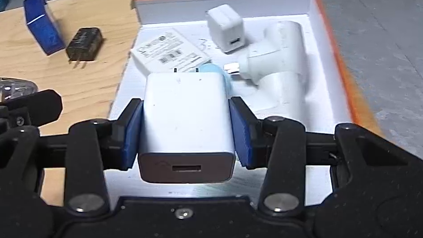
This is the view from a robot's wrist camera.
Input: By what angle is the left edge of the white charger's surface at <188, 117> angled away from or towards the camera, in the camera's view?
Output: 0 degrees
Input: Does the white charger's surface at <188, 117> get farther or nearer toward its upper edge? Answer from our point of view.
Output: farther
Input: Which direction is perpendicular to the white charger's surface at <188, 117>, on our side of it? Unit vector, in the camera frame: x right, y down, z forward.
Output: x=0.05, y=-0.64, z=-0.77
